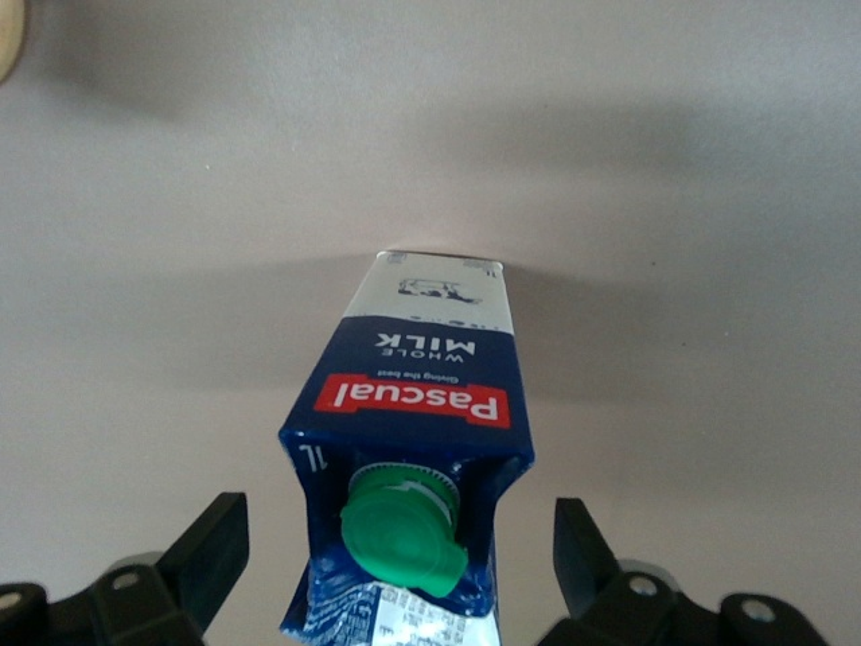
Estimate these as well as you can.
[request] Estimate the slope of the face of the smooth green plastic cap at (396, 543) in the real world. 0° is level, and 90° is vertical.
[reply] 10 degrees.
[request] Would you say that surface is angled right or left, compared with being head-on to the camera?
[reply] Left.
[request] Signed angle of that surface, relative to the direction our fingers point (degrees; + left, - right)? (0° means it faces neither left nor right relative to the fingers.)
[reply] 7
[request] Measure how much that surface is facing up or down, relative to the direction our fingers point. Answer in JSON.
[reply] {"direction": "down", "degrees": 9}
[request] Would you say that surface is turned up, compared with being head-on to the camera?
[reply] No.
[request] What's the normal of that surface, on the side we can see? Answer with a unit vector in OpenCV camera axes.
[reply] (-0.14, 0.23, -0.96)
